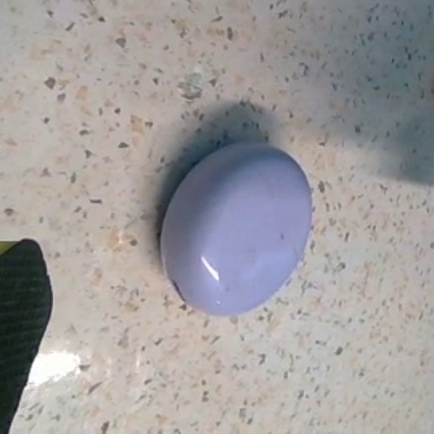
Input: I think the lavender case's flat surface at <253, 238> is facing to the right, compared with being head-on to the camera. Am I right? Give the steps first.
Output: Normal (right, down, forward): (0.64, 0.32, -0.69)
Result: Yes.
